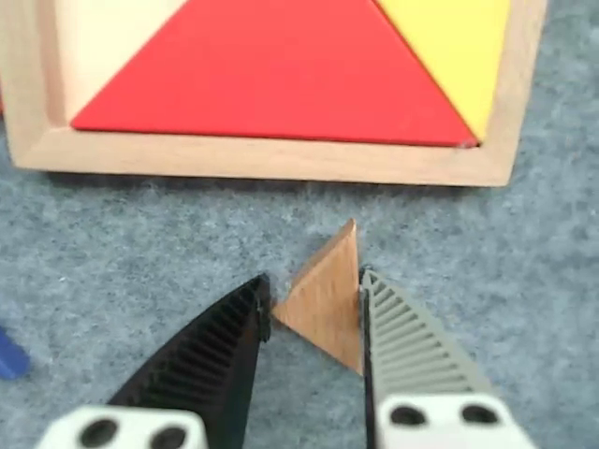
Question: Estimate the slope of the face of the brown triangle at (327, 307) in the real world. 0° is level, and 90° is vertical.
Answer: 8 deg

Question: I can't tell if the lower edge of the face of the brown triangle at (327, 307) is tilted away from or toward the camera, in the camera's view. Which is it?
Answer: away

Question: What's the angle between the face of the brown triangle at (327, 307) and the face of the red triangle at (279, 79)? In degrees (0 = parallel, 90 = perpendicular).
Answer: 7 deg

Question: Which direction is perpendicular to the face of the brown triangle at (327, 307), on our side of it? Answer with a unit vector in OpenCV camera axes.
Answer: (-0.01, 0.38, -0.93)

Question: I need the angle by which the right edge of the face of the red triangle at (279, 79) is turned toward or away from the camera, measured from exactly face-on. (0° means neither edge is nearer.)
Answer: 1 deg away

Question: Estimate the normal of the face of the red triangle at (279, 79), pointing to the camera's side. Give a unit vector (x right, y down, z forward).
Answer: (0.07, 0.28, -0.96)

